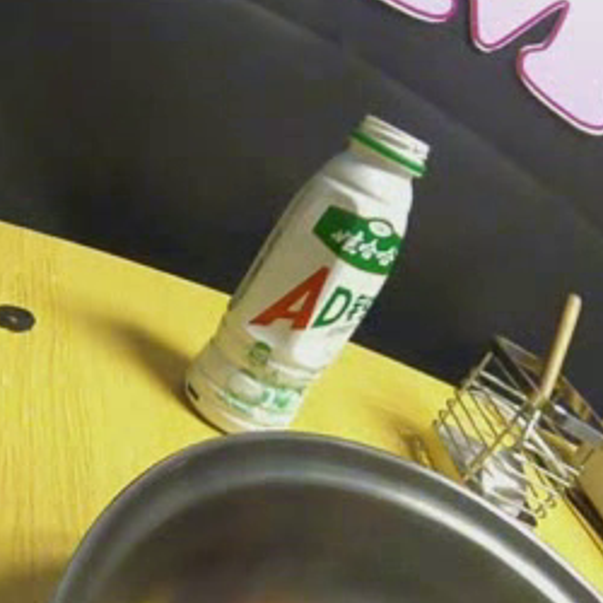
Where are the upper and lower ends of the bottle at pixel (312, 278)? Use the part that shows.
(396, 128) and (216, 426)
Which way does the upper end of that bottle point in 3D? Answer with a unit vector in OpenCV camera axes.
(0.49, -0.85, -0.17)
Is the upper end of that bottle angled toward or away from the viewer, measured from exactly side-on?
Toward the viewer.
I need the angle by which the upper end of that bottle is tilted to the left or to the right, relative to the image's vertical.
To the right by 31°.
